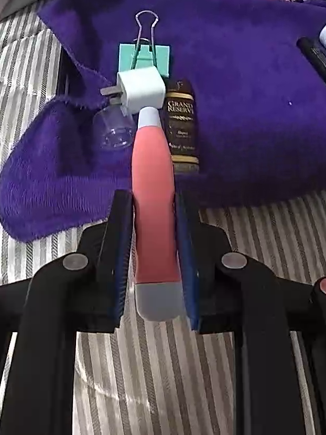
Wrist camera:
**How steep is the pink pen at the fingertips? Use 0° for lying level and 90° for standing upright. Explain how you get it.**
Ends: lower (160, 321); upper (149, 107)
Axis, upper to lower (right, down, forward): [0.06, 0.97, -0.24]
Up: [0.14, -0.35, -0.93]
Result: 6 deg

